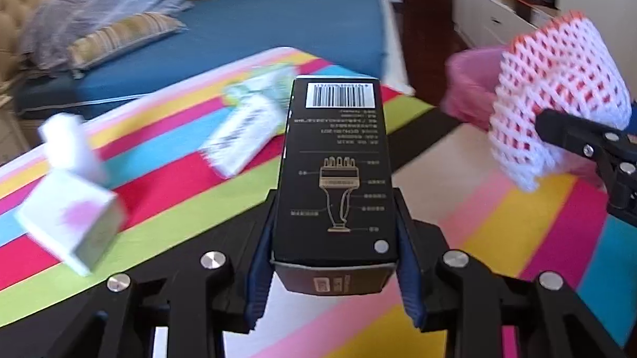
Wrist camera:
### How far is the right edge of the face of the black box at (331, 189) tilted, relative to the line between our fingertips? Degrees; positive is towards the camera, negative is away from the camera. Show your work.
Normal (right, down, forward): (-0.04, -0.55, -0.84)
Line between the fingertips: (1.00, 0.01, -0.04)
Result: 1

